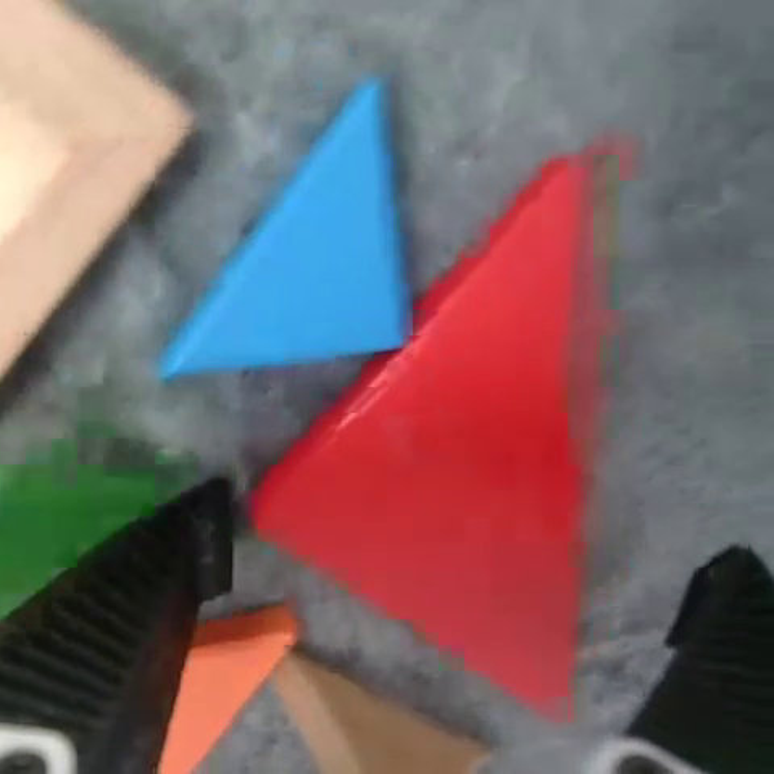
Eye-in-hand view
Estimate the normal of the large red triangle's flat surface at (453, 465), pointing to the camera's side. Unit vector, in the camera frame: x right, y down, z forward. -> [0.22, 0.43, -0.88]
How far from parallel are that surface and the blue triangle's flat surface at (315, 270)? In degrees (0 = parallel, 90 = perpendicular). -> 5°
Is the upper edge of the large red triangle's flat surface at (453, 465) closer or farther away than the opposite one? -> closer
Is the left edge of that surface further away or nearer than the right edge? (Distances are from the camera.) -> nearer
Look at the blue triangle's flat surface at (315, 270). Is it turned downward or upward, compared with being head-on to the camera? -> down
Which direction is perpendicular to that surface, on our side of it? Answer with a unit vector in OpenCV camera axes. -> [0.16, 0.37, -0.92]
